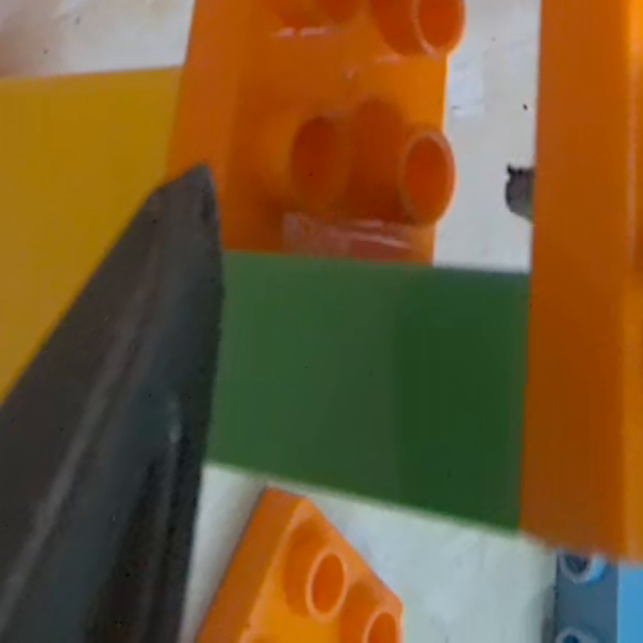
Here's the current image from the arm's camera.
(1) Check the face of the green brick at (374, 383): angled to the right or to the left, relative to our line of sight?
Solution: To the left
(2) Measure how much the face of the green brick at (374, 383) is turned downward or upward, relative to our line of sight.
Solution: Downward by 4°
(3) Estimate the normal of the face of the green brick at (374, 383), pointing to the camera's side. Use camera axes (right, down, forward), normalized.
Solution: x=-0.68, y=0.02, z=-0.73
